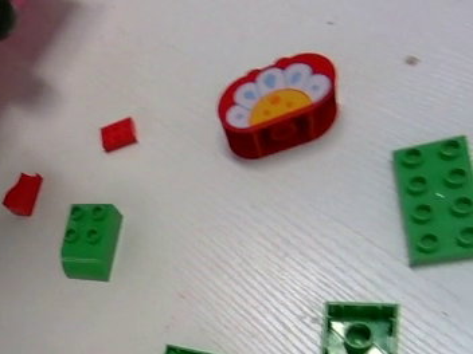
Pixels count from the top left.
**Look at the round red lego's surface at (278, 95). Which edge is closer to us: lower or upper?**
lower

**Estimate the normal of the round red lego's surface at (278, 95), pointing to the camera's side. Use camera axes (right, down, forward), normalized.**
(-0.19, -0.47, -0.86)

